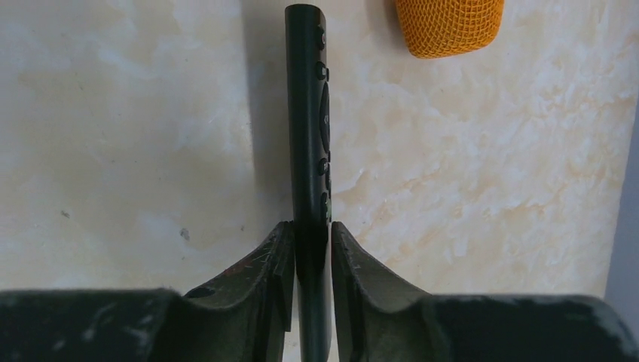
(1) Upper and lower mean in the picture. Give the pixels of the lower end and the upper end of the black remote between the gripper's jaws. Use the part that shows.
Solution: <315, 361> and <306, 4>
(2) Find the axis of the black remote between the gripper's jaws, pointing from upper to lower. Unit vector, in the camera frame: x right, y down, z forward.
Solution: x=0.02, y=0.98, z=0.17
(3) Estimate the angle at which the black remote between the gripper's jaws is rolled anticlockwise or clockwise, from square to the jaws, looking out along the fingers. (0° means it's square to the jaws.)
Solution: Anticlockwise by 2 deg.
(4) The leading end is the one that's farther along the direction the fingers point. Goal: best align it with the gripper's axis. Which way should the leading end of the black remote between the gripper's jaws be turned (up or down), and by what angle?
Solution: Turn it down by 51 deg.
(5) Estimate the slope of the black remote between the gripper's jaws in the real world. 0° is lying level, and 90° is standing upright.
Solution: 3 deg.
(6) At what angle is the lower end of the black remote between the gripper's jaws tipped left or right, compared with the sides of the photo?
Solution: Right by 1 deg.
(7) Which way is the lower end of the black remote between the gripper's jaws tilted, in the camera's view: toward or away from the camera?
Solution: Away from the camera.
